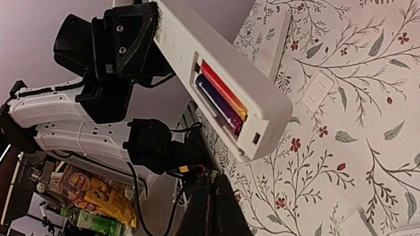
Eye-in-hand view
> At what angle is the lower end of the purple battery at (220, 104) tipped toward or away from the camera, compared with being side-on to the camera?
38 degrees toward the camera.
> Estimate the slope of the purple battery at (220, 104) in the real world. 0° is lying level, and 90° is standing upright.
22 degrees.
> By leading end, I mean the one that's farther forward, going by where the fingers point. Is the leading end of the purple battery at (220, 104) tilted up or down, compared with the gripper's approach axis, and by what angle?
8 degrees up.
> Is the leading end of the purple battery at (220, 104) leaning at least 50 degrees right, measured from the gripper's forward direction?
No.
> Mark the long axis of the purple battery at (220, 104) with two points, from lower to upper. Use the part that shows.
(243, 131) and (197, 76)
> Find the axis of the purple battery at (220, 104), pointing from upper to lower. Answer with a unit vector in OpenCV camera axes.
(0.49, 0.64, -0.59)
